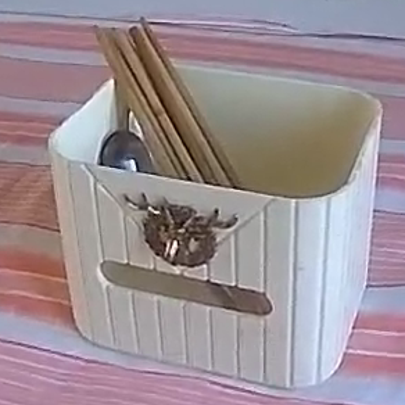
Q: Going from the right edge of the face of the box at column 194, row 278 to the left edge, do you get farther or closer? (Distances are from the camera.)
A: Farther.
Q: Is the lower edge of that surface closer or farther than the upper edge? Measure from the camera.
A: Farther.
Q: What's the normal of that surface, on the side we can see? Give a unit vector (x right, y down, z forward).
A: [-0.34, 0.53, -0.78]
